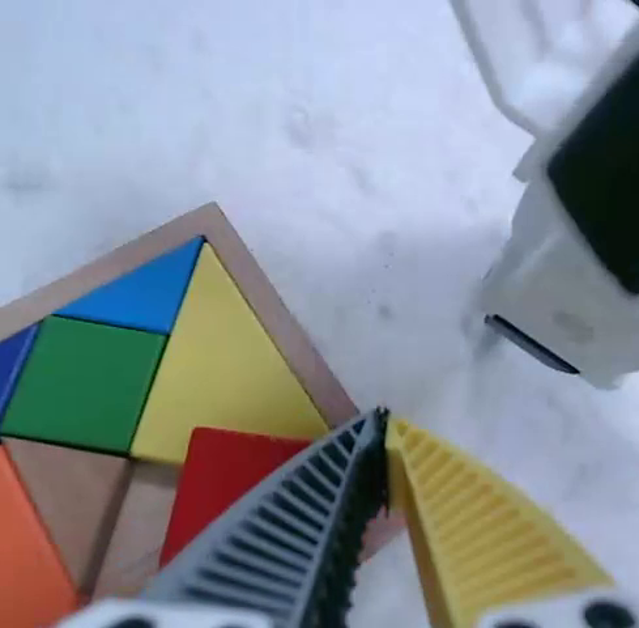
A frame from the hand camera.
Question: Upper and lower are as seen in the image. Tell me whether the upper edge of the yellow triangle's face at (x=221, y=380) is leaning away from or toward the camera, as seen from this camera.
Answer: away

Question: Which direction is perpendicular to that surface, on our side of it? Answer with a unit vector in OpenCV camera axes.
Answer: (0.01, -0.38, -0.92)

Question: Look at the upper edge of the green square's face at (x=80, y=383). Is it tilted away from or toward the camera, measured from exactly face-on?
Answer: away

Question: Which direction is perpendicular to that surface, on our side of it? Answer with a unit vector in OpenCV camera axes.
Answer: (-0.05, -0.38, -0.92)

